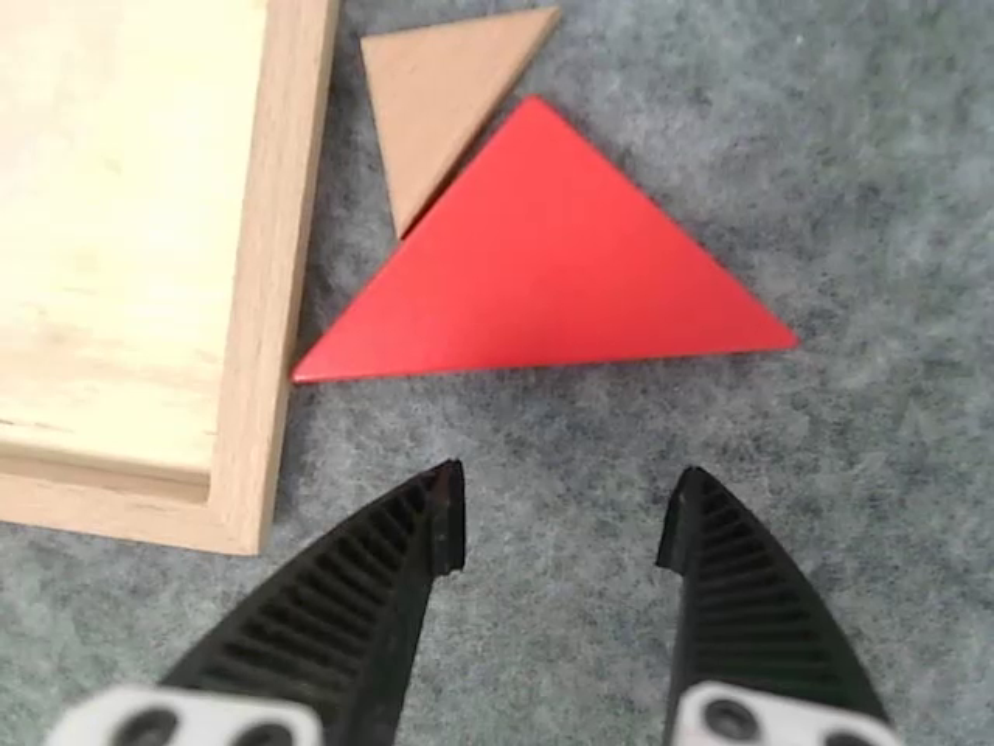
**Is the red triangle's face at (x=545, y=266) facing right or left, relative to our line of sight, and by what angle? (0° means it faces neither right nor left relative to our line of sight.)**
5 degrees right

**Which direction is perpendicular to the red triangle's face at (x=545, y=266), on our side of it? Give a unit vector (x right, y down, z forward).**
(0.02, 0.14, -0.99)

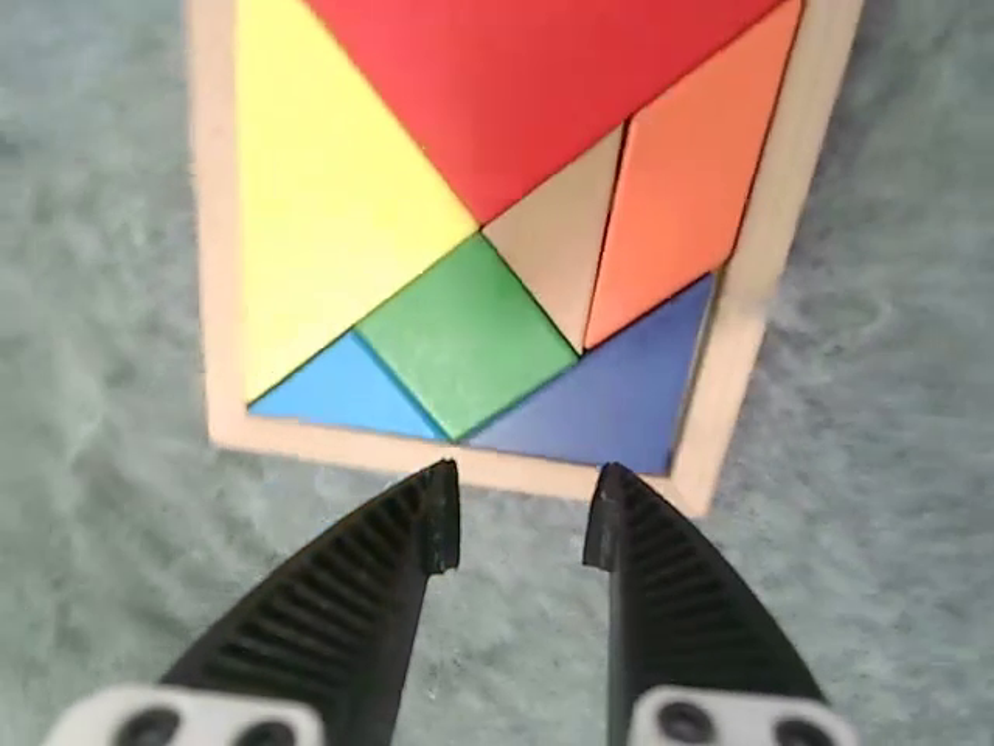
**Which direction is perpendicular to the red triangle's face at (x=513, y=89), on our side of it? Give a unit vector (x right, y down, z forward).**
(-0.12, 0.37, -0.92)

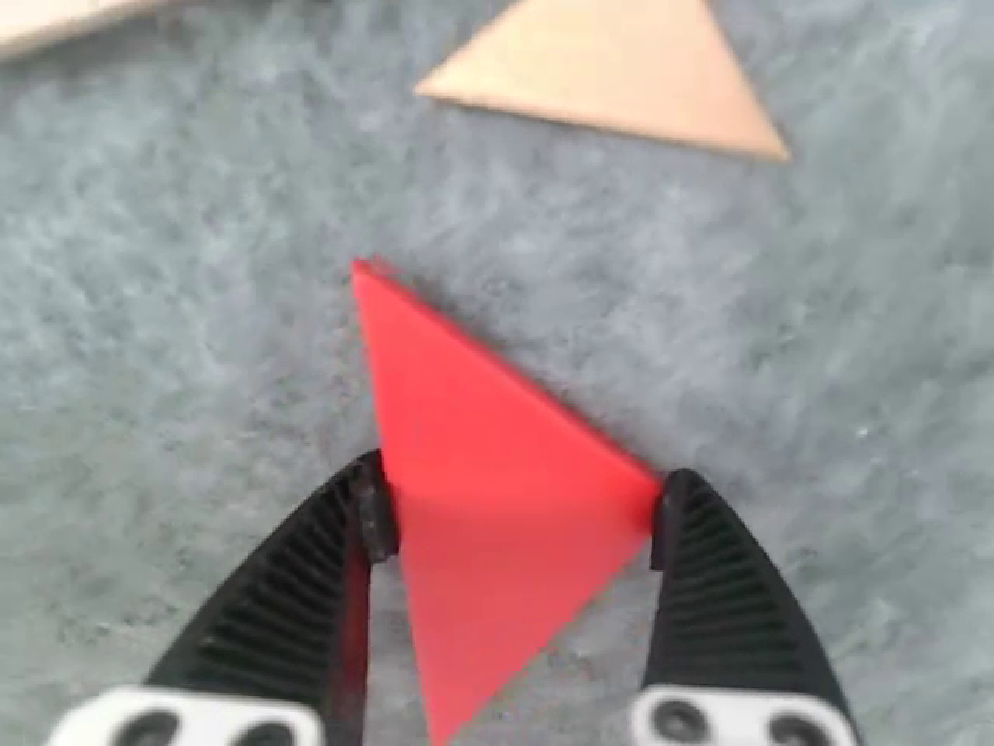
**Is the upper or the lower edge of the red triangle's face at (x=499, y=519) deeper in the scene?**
Lower

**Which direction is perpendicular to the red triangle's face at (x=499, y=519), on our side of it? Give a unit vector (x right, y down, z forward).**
(-0.01, 0.43, -0.90)

